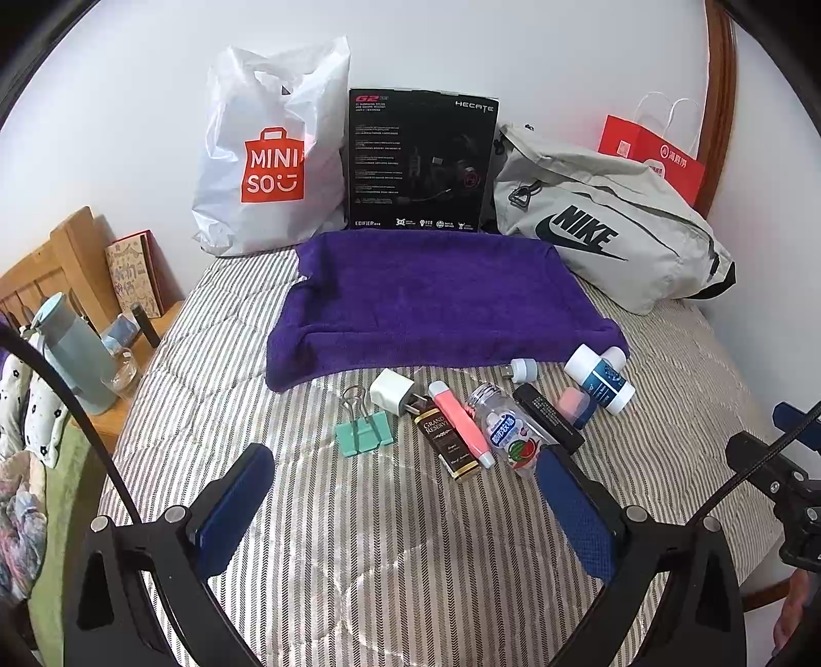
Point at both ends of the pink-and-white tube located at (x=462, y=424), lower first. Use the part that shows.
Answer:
(x=492, y=466) and (x=433, y=382)
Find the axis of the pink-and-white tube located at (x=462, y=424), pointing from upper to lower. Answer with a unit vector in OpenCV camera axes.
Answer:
[0.48, 0.64, -0.60]
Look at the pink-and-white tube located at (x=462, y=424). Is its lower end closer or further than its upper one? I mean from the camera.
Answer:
Closer.
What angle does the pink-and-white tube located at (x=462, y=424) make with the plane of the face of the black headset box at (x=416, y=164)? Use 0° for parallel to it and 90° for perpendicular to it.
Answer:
65°.
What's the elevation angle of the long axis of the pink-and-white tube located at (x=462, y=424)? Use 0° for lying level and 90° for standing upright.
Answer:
1°.
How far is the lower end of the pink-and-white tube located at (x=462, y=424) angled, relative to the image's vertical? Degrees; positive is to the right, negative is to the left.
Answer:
35
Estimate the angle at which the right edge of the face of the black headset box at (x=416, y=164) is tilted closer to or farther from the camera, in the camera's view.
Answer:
4° farther from the camera.
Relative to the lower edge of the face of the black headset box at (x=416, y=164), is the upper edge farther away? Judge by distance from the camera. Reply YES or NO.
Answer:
NO
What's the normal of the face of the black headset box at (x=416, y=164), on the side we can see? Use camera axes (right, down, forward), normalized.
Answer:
[0.06, 0.69, -0.72]
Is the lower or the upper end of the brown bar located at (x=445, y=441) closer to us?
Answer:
The lower end.
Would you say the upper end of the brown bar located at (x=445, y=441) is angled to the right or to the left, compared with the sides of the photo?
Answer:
To the left.
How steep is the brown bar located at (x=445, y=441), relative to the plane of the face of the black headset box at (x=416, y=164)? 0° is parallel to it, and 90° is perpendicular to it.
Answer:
62°.
